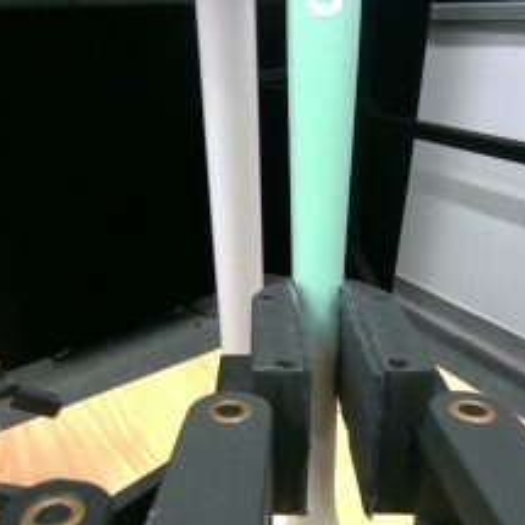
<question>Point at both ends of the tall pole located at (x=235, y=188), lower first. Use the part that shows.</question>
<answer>(x=241, y=355) and (x=228, y=1)</answer>
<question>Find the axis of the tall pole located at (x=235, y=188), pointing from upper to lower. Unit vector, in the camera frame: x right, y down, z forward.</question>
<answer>x=0.01, y=0.90, z=0.43</answer>
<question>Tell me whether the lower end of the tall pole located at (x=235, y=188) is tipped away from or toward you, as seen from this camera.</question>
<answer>Away from me</answer>
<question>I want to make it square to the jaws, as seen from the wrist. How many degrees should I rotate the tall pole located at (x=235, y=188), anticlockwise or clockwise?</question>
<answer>Turn it clockwise by 1 degree</answer>
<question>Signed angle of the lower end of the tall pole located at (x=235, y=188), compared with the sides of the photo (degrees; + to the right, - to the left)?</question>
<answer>2</answer>
